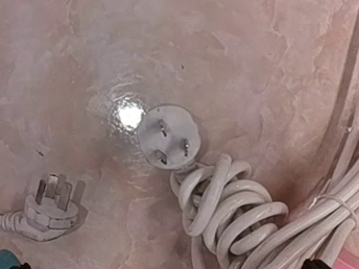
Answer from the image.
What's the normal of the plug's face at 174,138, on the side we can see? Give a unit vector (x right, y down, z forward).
x=0.10, y=0.12, z=-0.99
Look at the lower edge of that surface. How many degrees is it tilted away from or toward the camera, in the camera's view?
away by 8 degrees
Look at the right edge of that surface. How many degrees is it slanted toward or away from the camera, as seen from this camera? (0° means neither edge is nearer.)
away by 5 degrees
